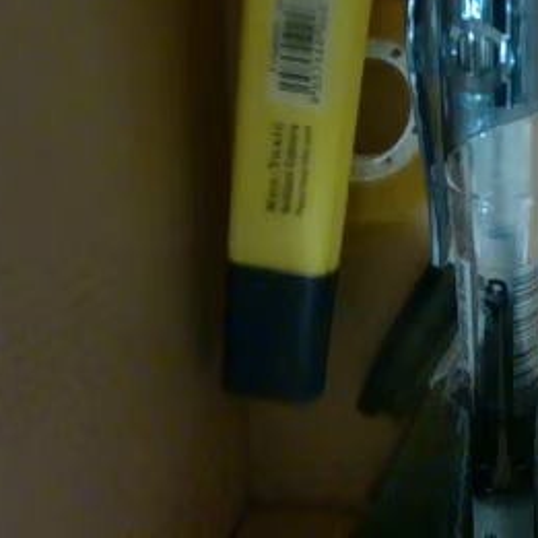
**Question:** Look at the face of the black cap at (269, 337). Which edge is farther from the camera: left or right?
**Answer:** Left.

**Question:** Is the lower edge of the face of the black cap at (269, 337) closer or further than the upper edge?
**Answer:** Further.

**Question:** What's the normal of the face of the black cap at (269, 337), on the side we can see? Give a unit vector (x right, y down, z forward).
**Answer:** [-0.29, 0.39, -0.87]

